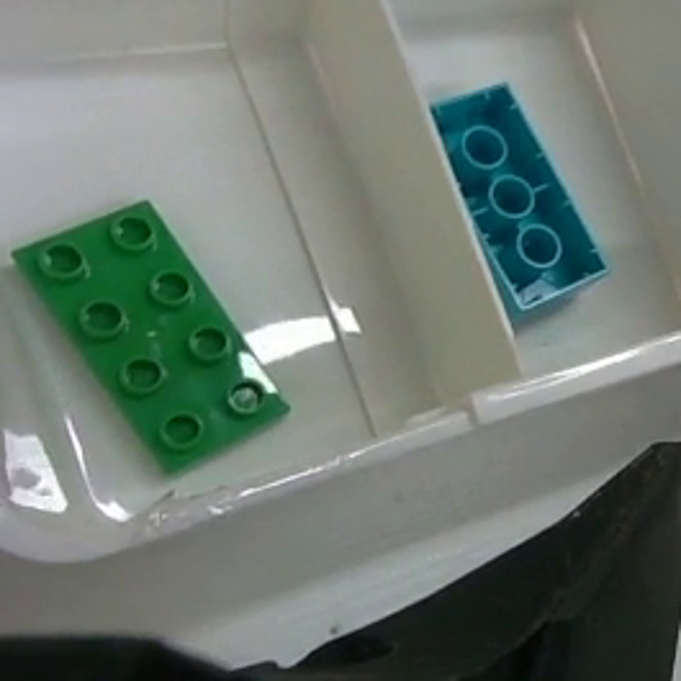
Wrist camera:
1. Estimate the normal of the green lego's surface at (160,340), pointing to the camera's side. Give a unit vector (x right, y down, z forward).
[0.12, -0.25, -0.96]
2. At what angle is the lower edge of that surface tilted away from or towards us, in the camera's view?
14 degrees towards
